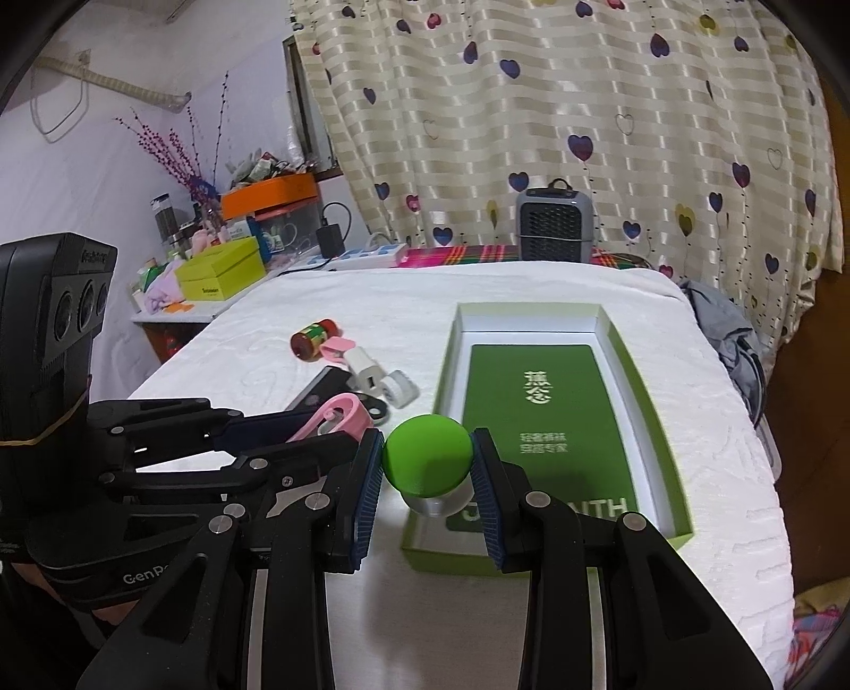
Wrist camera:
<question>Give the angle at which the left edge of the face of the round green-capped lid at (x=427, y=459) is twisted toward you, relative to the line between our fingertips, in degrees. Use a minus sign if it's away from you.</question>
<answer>-7</answer>
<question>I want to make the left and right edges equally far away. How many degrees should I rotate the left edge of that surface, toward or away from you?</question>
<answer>Turn it 6° toward me.</answer>
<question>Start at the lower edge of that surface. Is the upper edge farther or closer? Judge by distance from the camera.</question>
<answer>Farther.</answer>
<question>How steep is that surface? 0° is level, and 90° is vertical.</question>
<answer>17°.</answer>
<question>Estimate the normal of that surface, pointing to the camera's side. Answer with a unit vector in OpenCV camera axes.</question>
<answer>[-0.11, -0.62, -0.77]</answer>
